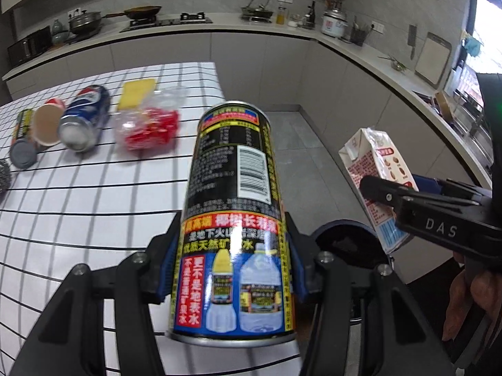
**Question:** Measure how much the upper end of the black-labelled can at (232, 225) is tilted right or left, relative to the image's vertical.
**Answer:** 0°

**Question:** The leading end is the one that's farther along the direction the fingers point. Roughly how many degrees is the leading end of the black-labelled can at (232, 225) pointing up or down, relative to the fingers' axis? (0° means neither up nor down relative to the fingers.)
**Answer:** up by 36°

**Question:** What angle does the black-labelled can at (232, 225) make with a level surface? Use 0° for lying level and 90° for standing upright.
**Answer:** 6°

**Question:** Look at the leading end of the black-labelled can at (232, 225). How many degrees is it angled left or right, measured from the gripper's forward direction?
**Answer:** 0°

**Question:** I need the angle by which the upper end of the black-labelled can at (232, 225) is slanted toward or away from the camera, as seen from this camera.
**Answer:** away by 32°

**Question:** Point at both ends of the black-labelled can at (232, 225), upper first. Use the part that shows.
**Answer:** (231, 101) and (232, 347)

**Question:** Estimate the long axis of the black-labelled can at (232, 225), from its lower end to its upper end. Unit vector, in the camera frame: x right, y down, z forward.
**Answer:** [-0.06, -0.85, 0.53]

